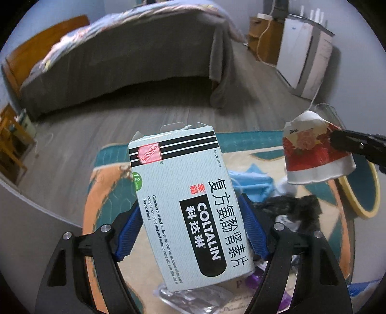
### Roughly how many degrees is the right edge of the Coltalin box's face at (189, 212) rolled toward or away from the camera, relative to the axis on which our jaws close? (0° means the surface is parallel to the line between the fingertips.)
Away by 2°.

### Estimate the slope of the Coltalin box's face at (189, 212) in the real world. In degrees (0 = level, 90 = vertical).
16°.

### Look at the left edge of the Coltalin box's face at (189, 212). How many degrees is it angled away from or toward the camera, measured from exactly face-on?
Toward by 1°.

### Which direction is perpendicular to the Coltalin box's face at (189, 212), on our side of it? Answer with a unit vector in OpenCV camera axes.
x=0.04, y=-0.32, z=-0.95

